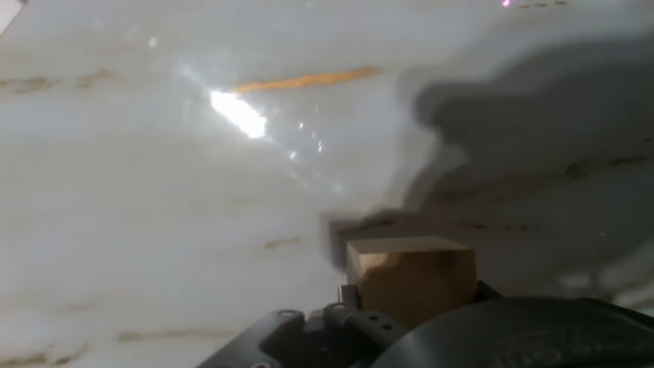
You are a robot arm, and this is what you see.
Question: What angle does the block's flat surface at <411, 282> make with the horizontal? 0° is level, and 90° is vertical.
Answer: 10 degrees.

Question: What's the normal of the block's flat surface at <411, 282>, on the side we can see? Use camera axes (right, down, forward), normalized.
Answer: [-0.03, -0.01, -1.00]

